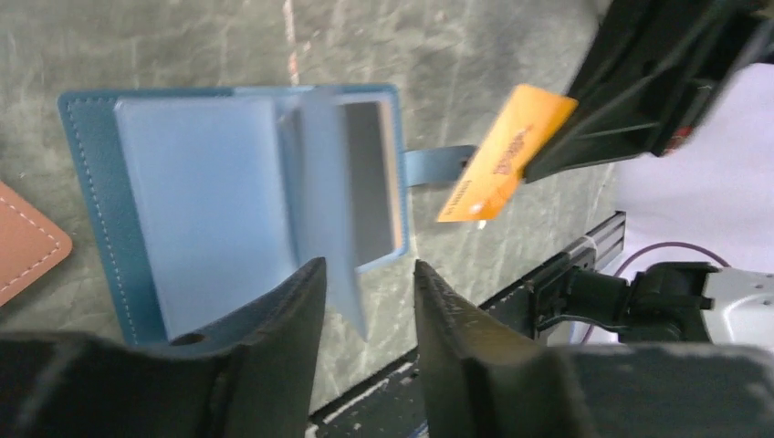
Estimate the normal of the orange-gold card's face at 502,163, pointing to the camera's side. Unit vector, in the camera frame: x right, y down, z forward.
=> [0.45, 0.62, -0.65]
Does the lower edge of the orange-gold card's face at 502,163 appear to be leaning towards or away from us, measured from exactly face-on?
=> away from us
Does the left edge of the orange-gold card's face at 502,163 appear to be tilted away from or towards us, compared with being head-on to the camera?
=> towards us
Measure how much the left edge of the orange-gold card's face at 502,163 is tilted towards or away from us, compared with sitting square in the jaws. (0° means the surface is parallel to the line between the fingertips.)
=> towards us by 27°
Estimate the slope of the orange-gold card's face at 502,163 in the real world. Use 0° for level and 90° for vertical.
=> 33°
